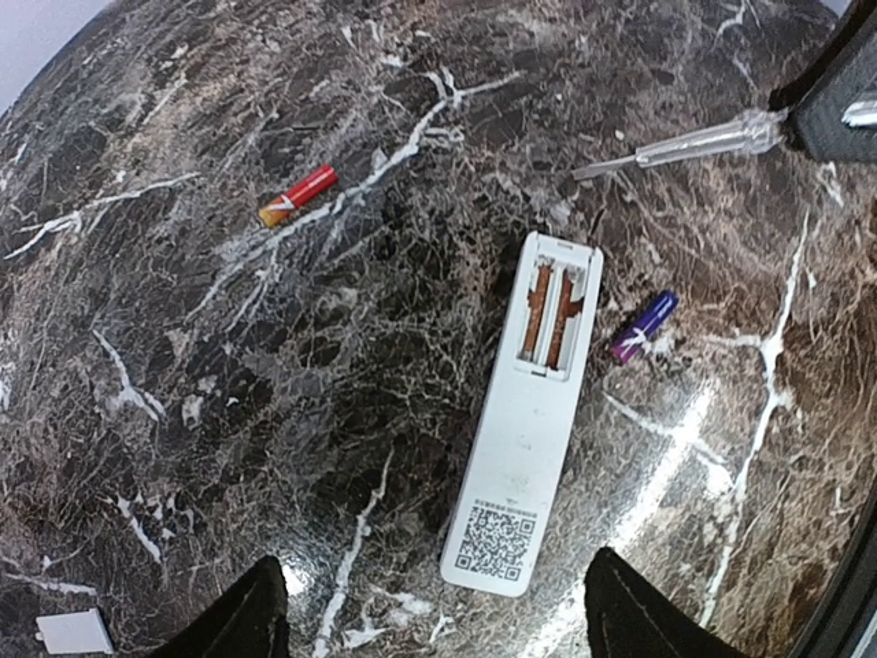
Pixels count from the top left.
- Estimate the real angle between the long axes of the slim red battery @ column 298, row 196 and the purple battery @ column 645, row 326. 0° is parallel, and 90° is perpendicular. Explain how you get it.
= Ends: right column 334, row 171; left column 263, row 221
Axis, left to right (right, down, forward): [0.79, -0.60, 0.12]
Other ends: upper column 674, row 294; lower column 616, row 357
Other axis, lower to upper: [0.75, -0.64, 0.17]
Result: 4°.
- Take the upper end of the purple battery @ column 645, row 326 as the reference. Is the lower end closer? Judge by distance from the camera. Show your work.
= Ends: lower column 616, row 357; upper column 674, row 294
Axis, upper to lower (right, down, forward): [-0.75, 0.64, -0.17]
Result: Yes.
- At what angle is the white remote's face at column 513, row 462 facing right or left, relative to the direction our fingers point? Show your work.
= Normal (right, down, forward): [-0.02, -0.25, -0.97]
Fingers: [-0.02, -0.40, 0.92]
Result: 2° left.
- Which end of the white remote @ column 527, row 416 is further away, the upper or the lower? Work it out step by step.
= Ends: upper column 563, row 238; lower column 480, row 591
Axis, lower to upper (right, down, forward): [0.25, -0.93, 0.25]
Result: The upper end.
